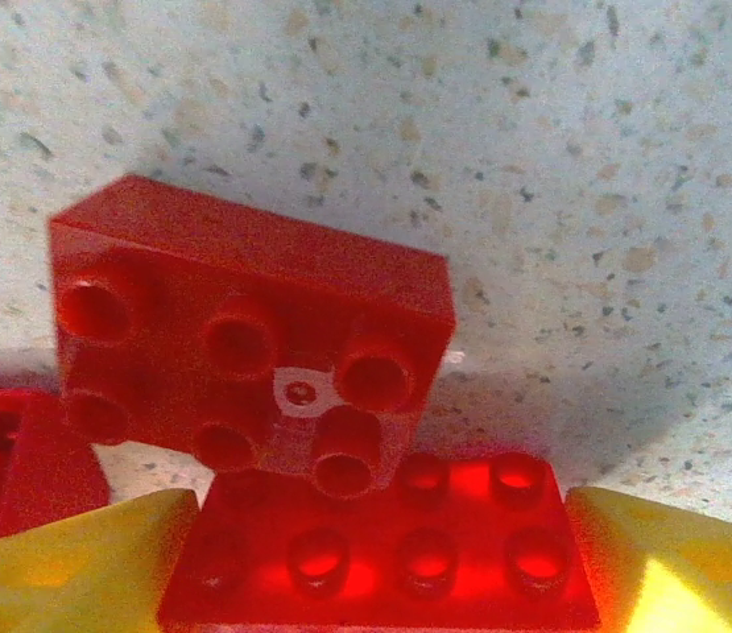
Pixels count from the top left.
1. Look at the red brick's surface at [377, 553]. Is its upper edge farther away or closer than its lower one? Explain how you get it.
Normal (right, down, forward): (0.02, -0.76, -0.65)
Result: farther away
